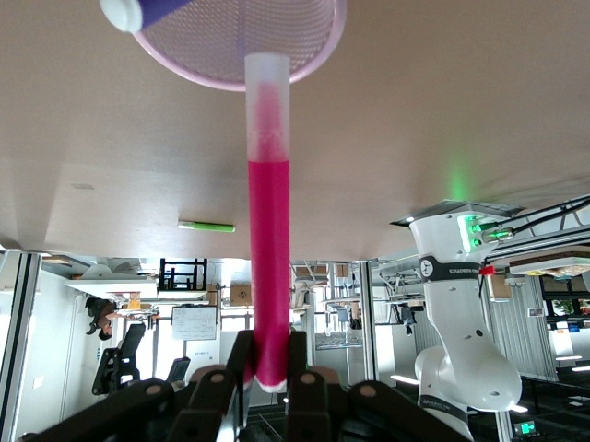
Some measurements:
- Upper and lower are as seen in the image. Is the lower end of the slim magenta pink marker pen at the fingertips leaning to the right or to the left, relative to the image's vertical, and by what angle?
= 1° right
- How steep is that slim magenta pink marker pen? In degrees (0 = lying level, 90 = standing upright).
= 60°
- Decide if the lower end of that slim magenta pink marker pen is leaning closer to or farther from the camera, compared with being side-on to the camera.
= farther
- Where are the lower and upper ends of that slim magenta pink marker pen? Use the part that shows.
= (272, 392) and (265, 53)
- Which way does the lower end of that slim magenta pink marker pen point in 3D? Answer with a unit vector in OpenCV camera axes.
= [0.00, 0.97, 0.26]
